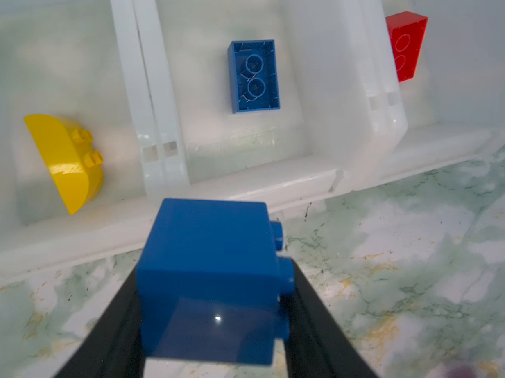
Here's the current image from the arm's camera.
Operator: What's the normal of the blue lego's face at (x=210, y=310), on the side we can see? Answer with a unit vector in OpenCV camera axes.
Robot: (0.10, 0.40, -0.91)
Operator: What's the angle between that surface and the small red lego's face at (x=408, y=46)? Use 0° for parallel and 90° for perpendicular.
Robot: 23 degrees
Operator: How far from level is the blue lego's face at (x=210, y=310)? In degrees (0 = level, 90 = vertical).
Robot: 15 degrees
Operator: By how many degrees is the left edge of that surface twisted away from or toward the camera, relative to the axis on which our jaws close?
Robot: 2 degrees away
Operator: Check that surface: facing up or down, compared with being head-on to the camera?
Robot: down
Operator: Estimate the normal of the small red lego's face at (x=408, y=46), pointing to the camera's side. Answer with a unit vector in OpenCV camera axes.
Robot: (0.24, 0.69, -0.68)
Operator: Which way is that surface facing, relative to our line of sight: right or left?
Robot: right
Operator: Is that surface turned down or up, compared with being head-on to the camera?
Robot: down
